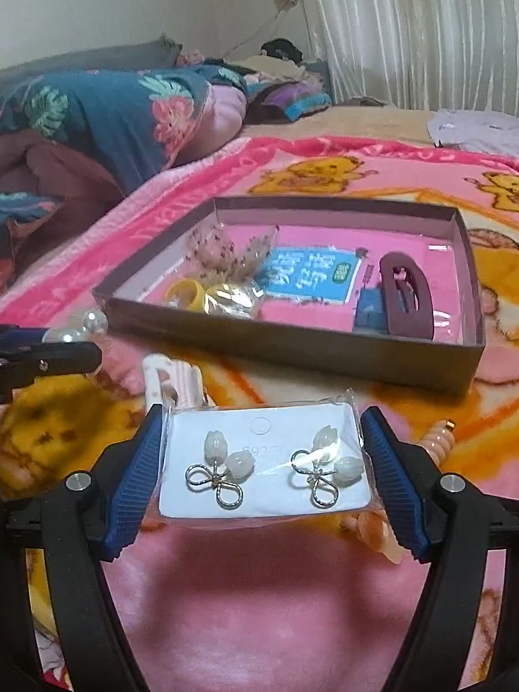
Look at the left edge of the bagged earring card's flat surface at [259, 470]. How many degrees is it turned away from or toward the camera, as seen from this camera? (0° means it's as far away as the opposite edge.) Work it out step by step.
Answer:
Normal (right, down, forward): [-0.05, -0.66, -0.75]
Result: away by 3 degrees
